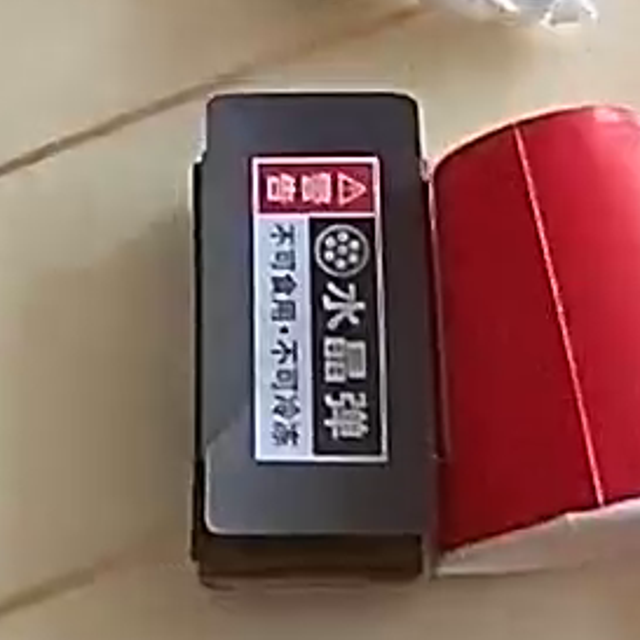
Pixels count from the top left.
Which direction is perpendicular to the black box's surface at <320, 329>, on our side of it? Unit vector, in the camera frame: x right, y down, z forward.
(0.03, -0.28, -0.96)
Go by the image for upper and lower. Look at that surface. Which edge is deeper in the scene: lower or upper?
upper
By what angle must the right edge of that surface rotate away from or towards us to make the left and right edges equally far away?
turn it 2° towards us
